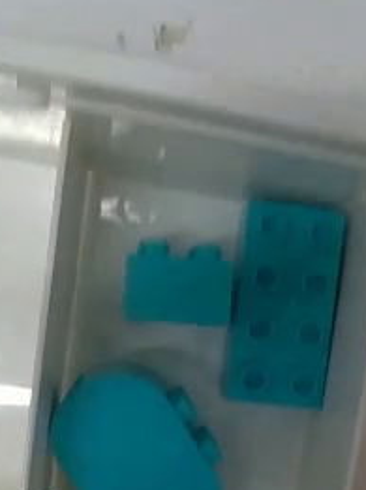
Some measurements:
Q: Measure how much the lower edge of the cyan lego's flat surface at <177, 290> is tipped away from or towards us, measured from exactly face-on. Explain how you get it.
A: Normal (right, down, forward): (0.06, -0.09, -0.99)
Result: towards us by 2 deg
